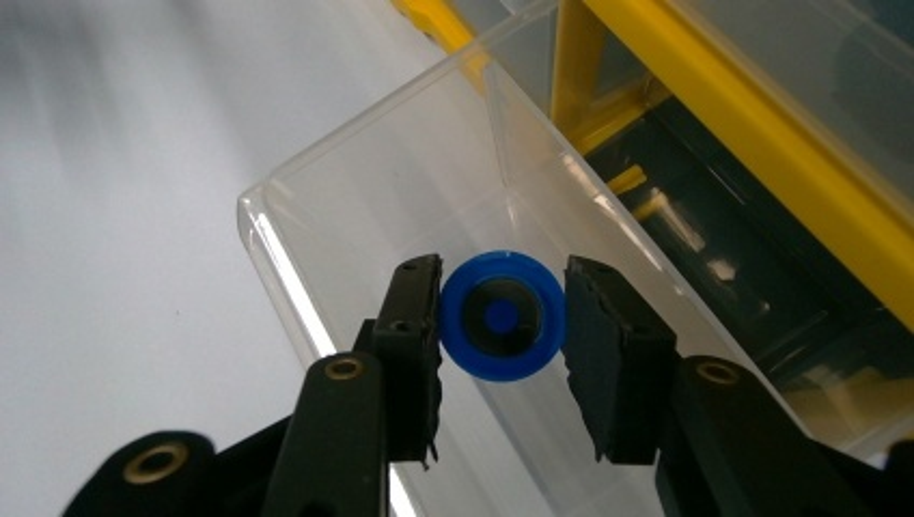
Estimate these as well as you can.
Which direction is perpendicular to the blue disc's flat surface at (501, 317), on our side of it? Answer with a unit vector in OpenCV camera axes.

[-0.02, -0.23, -0.97]

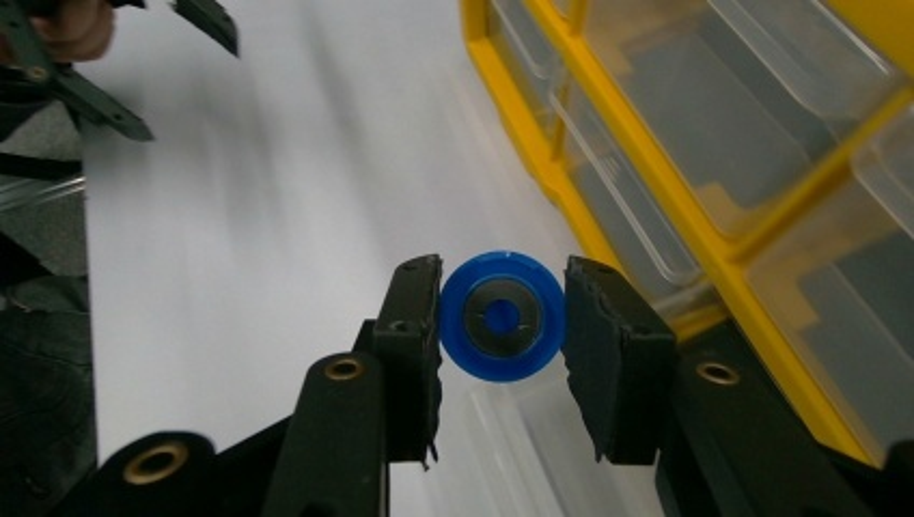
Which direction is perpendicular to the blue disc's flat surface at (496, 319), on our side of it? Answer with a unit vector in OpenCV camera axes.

[-0.03, -0.12, -0.99]

